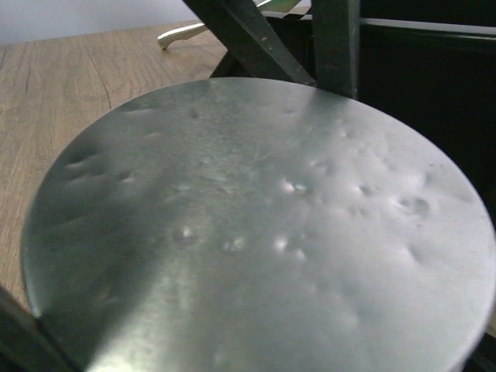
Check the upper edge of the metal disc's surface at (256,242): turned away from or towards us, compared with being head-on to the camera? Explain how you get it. Normal (right, down, forward): x=0.00, y=-0.70, z=-0.71
Result: Away.
